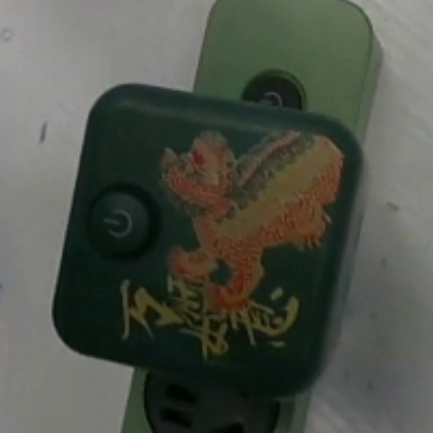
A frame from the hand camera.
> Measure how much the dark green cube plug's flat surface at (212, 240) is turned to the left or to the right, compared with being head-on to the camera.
To the left by 13 degrees
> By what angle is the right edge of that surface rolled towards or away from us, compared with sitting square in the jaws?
Towards us by 11 degrees
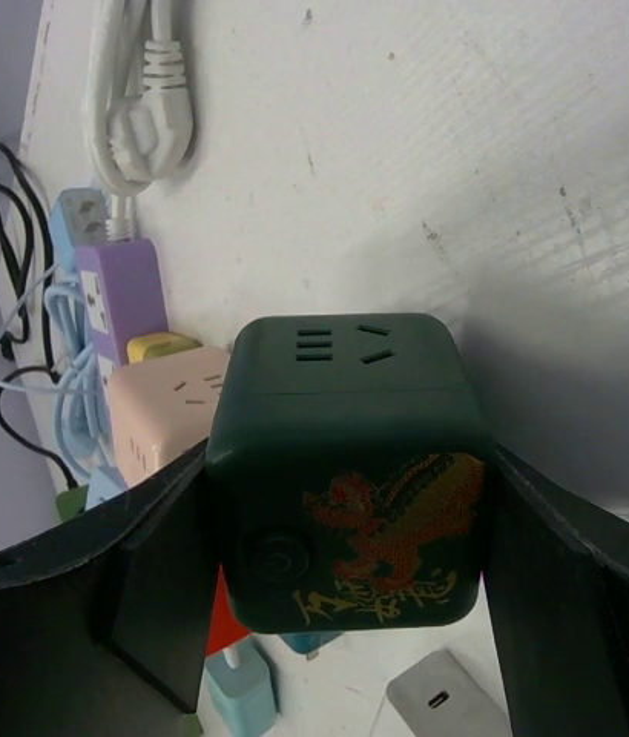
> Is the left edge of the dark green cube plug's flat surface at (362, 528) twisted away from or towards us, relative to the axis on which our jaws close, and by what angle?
Towards us by 2 degrees
